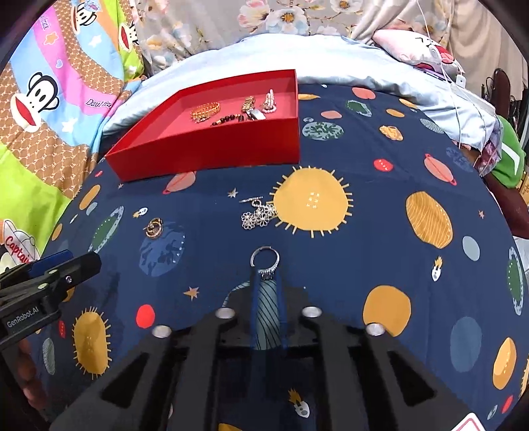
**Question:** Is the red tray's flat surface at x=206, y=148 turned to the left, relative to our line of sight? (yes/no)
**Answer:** yes

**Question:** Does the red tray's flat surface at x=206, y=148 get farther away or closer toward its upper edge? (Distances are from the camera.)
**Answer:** closer

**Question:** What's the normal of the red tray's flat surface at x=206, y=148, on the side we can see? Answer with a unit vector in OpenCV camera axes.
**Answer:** (-0.11, 0.81, -0.58)

